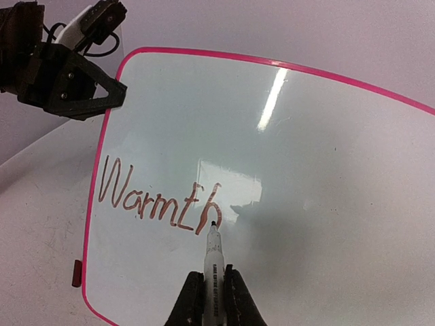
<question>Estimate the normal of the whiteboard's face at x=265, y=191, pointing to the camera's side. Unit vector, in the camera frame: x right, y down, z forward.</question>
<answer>x=-0.23, y=-0.02, z=-0.97</answer>
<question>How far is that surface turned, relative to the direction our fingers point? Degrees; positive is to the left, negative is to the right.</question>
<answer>16</answer>
